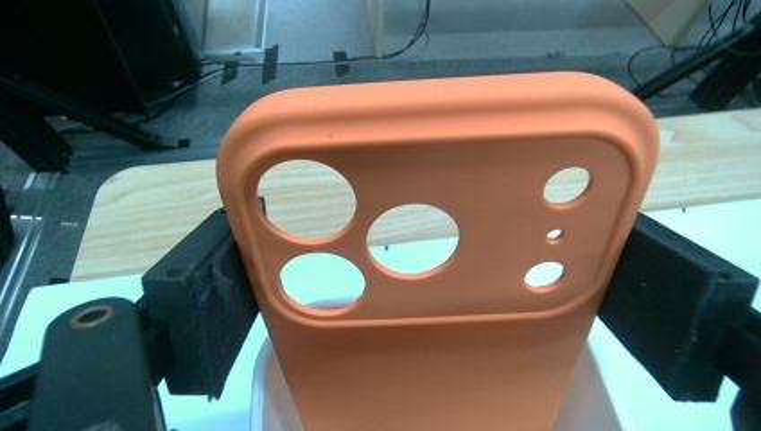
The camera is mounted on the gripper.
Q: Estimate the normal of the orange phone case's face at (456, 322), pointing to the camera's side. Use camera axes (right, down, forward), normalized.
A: x=0.00, y=0.53, z=-0.85
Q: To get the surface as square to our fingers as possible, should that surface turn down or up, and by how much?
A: turn it up by 14 degrees
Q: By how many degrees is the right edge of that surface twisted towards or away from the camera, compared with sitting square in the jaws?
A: 0 degrees
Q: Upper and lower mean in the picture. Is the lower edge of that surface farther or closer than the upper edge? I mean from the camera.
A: farther
